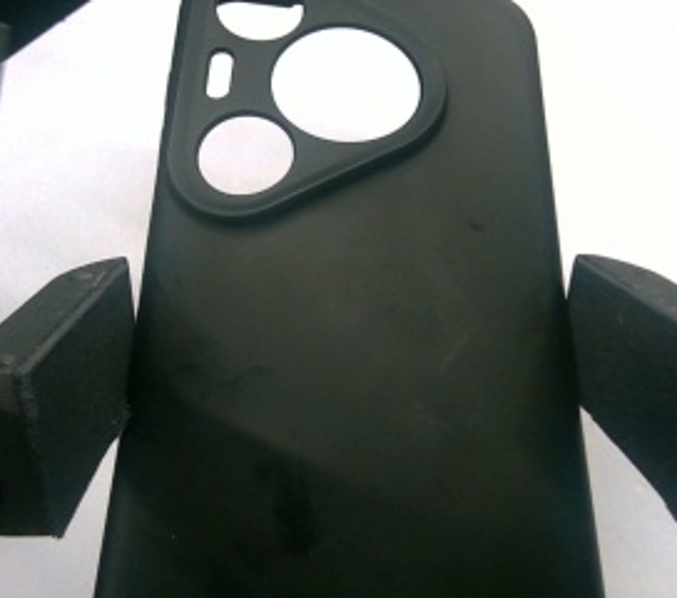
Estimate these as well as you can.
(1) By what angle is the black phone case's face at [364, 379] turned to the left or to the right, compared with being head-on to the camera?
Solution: right by 3°
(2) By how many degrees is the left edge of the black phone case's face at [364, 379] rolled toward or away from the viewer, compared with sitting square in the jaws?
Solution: away by 3°
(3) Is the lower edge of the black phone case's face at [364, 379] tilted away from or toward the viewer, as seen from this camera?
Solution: toward
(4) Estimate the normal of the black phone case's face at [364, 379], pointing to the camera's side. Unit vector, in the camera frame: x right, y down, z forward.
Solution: (0.01, -0.31, -0.95)
